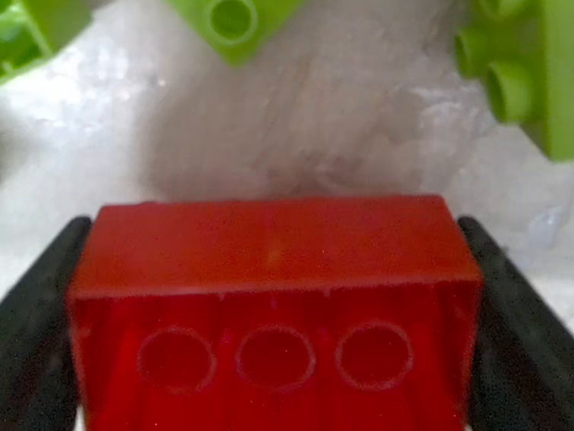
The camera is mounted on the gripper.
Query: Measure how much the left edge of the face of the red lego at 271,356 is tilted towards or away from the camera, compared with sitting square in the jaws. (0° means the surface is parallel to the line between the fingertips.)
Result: Towards the camera by 2 degrees.
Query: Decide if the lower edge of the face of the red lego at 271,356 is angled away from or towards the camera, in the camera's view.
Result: Away from the camera.
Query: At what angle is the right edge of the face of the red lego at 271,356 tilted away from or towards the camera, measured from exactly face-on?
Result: Away from the camera by 3 degrees.
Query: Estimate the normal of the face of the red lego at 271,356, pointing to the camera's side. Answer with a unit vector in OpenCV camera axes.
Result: (0.07, 0.46, -0.88)
